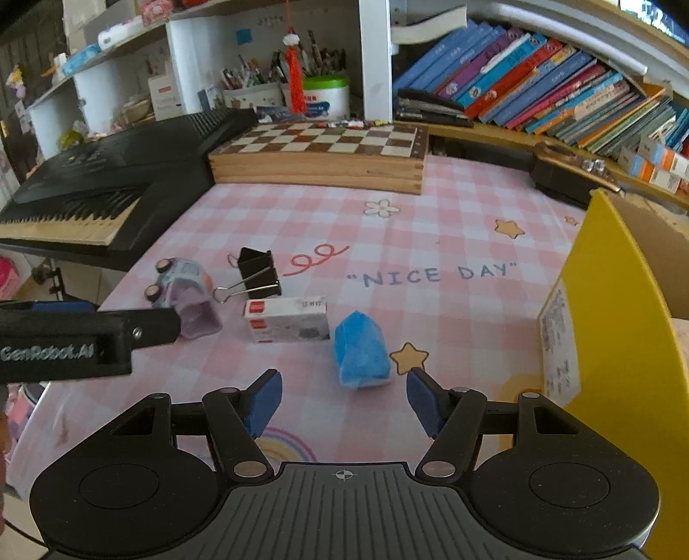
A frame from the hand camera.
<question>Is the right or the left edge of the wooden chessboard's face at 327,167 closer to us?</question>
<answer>Right.</answer>
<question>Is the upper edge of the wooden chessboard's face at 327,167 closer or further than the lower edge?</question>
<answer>Closer.</answer>
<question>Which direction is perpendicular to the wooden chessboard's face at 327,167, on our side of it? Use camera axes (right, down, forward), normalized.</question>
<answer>x=-0.26, y=0.59, z=-0.77</answer>
